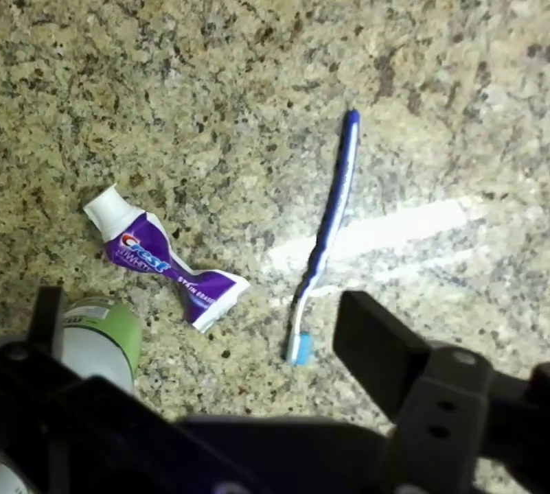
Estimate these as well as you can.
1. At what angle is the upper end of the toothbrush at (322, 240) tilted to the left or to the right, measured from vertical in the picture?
18° right
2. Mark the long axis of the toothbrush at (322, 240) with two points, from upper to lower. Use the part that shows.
(364, 110) and (283, 361)
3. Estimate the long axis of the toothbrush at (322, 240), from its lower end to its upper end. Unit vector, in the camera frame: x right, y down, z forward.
(0.28, -0.96, -0.02)
